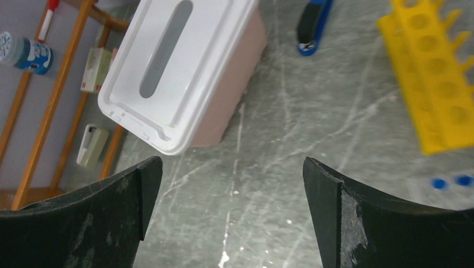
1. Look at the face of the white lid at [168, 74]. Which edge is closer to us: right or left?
the right edge
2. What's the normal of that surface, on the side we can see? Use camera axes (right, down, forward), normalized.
x=-0.41, y=-0.10, z=-0.91
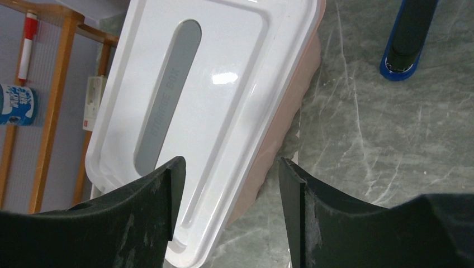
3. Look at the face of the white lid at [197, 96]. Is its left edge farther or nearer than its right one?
farther
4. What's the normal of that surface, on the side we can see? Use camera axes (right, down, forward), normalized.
x=-0.49, y=-0.01, z=-0.87
